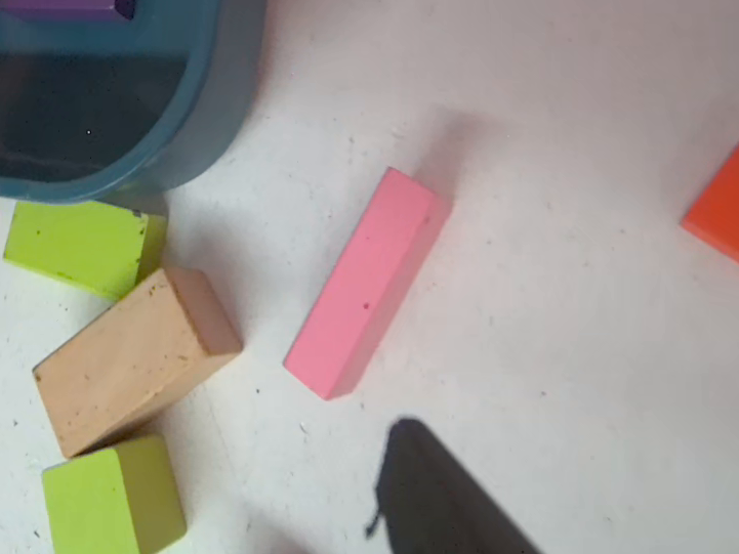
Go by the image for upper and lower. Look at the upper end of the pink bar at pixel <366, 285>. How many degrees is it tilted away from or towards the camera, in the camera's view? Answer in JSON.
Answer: {"direction": "towards", "degrees": 7}
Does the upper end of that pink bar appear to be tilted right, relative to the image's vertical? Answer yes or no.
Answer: Yes.
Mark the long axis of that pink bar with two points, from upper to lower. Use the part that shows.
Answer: <418, 182> and <313, 391>
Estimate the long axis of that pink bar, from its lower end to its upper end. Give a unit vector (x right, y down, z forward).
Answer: (0.49, -0.87, -0.10)
